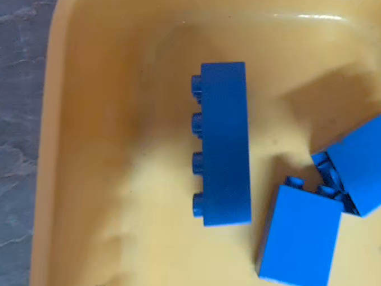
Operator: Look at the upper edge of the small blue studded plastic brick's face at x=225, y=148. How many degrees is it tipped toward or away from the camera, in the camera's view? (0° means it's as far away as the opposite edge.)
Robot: 4 deg away.
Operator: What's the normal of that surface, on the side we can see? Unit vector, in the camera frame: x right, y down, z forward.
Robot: (-0.14, -0.09, -0.99)
